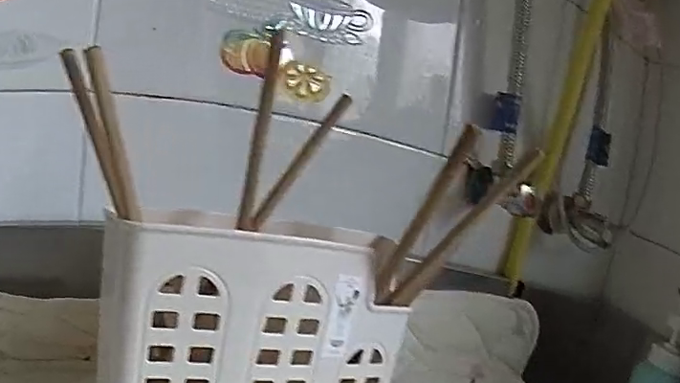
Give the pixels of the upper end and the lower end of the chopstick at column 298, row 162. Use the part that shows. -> column 349, row 95 and column 249, row 232
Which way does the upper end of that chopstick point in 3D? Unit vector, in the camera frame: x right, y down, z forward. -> x=0.58, y=-0.80, z=0.12
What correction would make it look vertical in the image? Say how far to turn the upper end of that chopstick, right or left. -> turn it 36° left
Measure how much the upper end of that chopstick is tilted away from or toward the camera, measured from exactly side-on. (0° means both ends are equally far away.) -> 7° away from the camera
